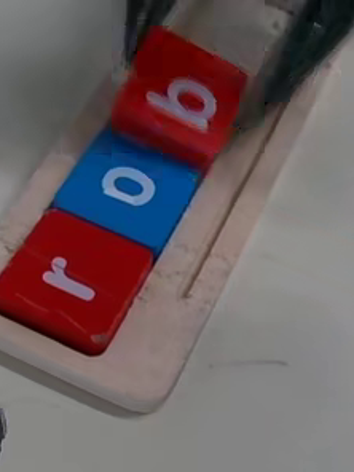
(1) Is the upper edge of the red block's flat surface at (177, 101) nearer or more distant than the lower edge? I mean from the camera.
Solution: more distant
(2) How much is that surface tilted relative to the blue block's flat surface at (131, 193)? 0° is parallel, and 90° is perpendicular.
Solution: 9 degrees
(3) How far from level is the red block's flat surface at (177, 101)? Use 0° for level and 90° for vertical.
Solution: 10 degrees
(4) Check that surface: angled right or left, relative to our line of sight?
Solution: right
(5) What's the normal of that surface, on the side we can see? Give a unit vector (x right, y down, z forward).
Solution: x=0.23, y=-0.49, z=-0.84
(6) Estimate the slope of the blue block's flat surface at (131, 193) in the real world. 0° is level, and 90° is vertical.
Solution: 3 degrees
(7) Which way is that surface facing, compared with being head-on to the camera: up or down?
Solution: up
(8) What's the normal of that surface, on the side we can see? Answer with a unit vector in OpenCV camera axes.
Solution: x=0.18, y=-0.61, z=-0.77
